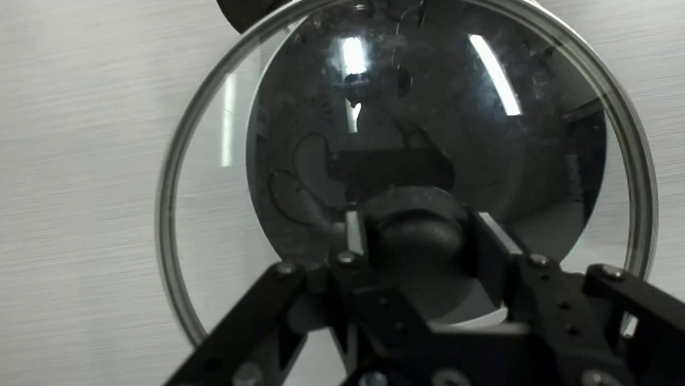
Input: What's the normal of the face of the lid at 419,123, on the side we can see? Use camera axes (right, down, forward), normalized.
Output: [-0.02, 0.15, -0.99]
